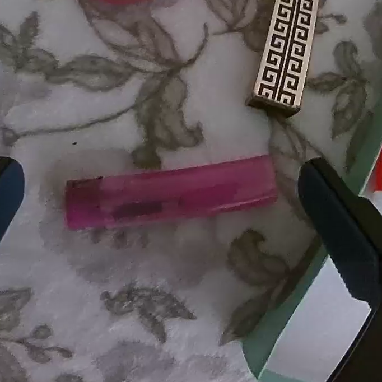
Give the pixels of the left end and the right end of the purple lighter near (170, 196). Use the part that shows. (64, 206) and (275, 177)
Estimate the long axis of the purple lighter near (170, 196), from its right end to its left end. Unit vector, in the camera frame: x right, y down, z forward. (-0.99, 0.15, -0.06)
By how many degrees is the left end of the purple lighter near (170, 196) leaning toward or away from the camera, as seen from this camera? 0°
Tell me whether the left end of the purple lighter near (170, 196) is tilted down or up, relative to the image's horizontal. Down
